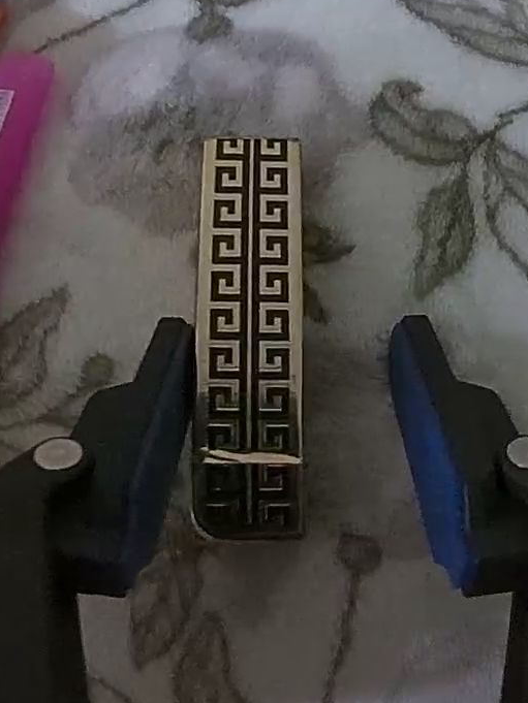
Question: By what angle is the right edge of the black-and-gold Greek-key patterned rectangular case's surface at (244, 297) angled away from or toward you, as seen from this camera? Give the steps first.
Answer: Normal (right, down, forward): (-0.01, -0.21, -0.98)
Result: toward by 2 degrees

